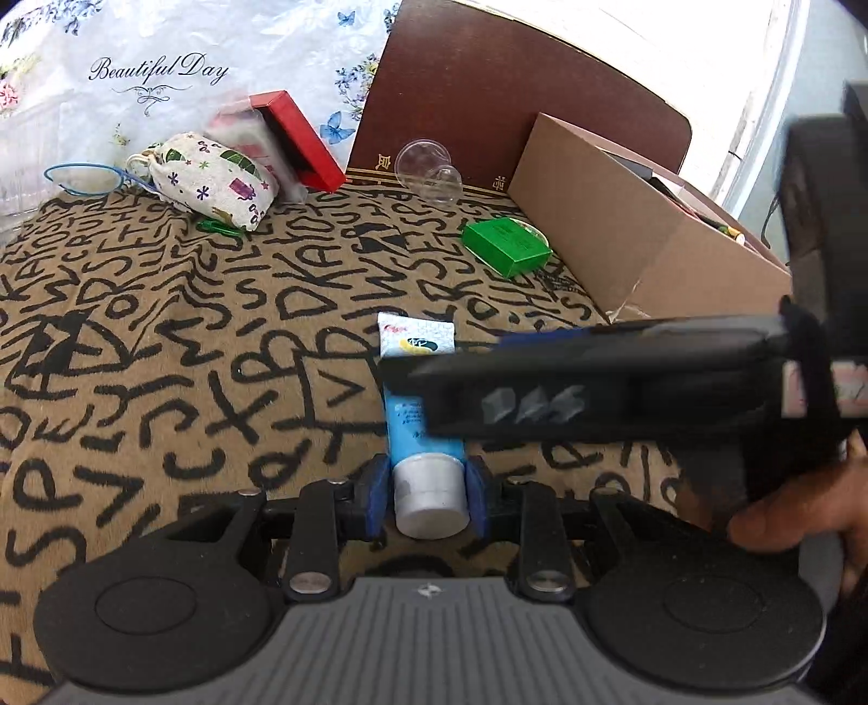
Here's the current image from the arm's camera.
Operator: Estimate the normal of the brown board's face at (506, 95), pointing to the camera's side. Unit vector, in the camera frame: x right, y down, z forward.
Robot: (0.28, 0.64, -0.71)
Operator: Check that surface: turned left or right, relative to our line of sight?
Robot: Right
